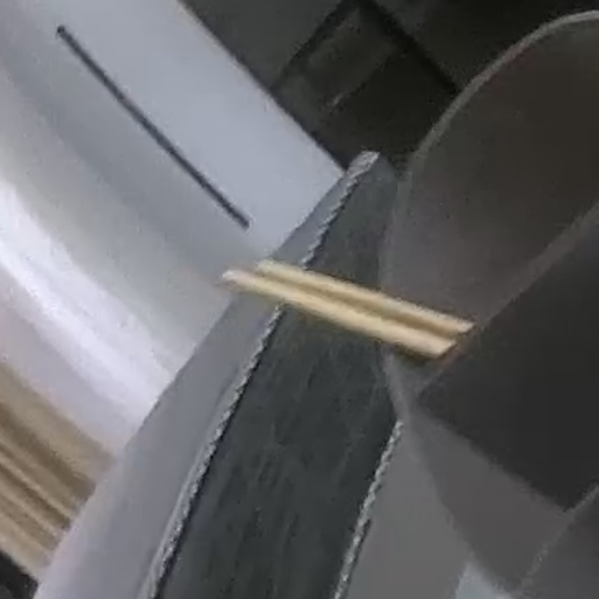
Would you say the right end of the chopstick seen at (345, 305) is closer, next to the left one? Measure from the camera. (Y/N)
Y
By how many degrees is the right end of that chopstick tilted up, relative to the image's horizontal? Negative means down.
-18
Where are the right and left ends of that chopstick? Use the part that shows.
(465, 344) and (226, 265)
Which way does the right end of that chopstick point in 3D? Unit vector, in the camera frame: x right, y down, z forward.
x=0.94, y=0.29, z=-0.19
